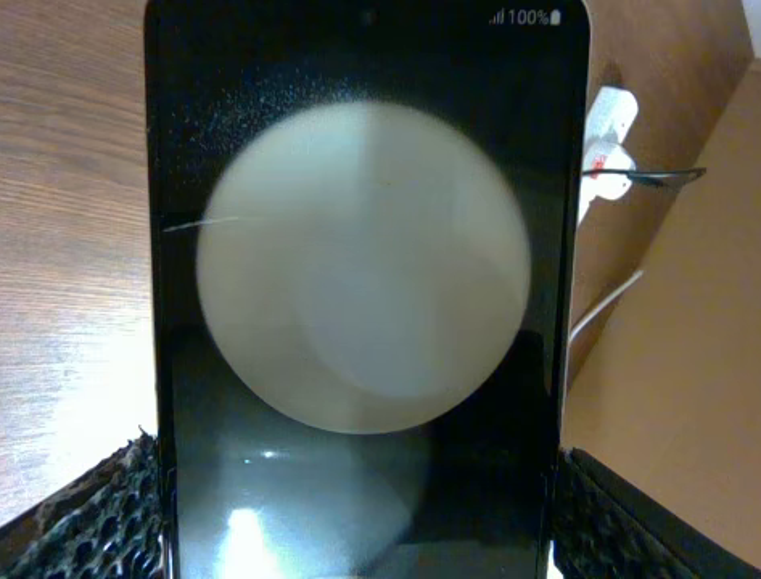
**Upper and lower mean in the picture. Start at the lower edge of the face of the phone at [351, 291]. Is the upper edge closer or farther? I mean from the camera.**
Closer

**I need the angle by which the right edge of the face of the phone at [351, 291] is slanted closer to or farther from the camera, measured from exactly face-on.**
0 degrees

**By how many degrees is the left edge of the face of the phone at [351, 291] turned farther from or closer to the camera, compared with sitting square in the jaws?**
1 degree closer

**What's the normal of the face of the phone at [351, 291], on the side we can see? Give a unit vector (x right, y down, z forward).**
(0.05, 0.17, -0.98)

